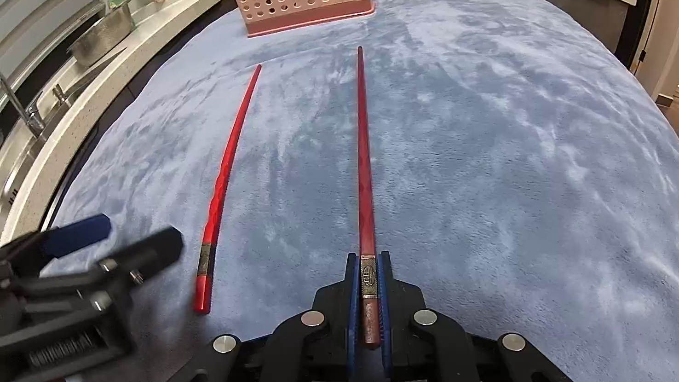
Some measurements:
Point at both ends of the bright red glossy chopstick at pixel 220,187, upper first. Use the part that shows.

260,64 and 201,313

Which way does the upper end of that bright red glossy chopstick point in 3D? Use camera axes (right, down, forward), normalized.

x=-0.06, y=-0.79, z=0.61

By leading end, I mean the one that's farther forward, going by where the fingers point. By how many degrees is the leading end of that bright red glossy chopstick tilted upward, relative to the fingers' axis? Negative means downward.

38

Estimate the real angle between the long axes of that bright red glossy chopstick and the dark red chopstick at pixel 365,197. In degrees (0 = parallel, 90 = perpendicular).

5 degrees

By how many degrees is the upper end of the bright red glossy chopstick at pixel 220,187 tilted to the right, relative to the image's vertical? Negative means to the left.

13

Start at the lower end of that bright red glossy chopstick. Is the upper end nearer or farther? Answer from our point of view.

farther

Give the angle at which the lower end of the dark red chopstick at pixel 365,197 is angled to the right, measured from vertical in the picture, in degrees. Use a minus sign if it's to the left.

2

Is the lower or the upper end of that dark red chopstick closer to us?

lower

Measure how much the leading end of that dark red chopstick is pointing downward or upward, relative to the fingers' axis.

38 degrees up

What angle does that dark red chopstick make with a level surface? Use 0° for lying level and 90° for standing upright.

2 degrees

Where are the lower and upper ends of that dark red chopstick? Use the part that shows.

372,348 and 360,46

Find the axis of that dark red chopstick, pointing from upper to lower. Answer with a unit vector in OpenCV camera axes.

x=-0.02, y=0.80, z=-0.61

